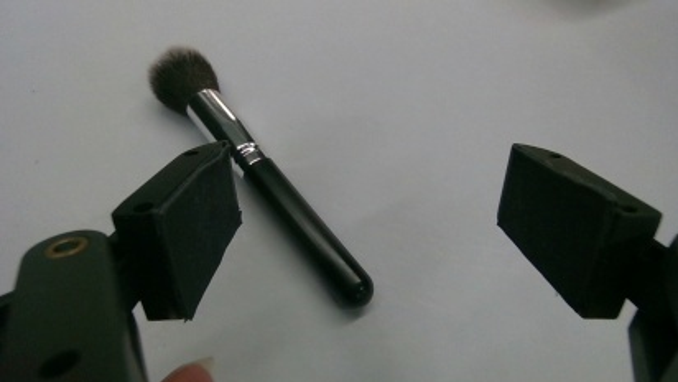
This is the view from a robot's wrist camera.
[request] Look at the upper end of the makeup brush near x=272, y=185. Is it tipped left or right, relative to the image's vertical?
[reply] Left
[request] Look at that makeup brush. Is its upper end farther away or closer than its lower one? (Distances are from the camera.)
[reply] Farther away
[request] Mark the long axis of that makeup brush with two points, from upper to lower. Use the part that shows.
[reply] x=163, y=53 and x=369, y=301
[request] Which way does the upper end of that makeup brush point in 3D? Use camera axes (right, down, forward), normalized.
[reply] [-0.64, -0.71, 0.29]
